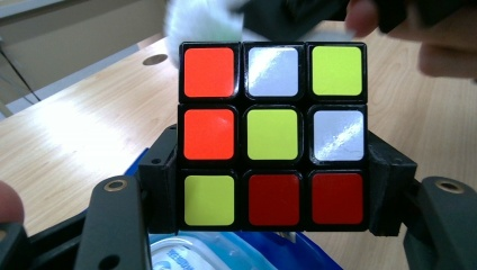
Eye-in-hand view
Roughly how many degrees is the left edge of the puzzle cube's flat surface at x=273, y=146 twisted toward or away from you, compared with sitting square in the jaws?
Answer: away by 2°
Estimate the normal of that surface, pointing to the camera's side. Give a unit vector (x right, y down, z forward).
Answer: (-0.04, -0.03, -1.00)
